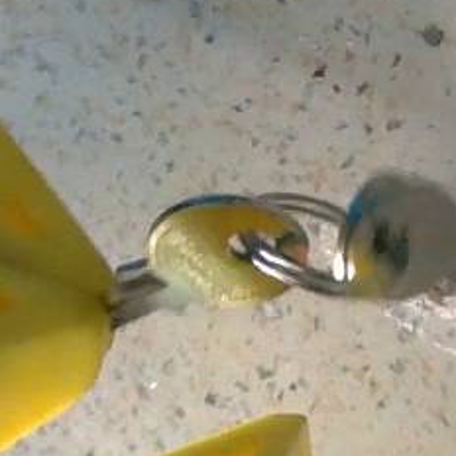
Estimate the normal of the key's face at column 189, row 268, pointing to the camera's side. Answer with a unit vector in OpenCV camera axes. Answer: x=-0.12, y=0.62, z=-0.77
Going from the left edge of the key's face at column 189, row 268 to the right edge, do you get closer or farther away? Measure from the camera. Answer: closer
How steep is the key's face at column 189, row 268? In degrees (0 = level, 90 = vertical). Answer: 41°
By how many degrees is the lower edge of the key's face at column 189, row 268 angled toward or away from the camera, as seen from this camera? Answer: 42° away from the camera
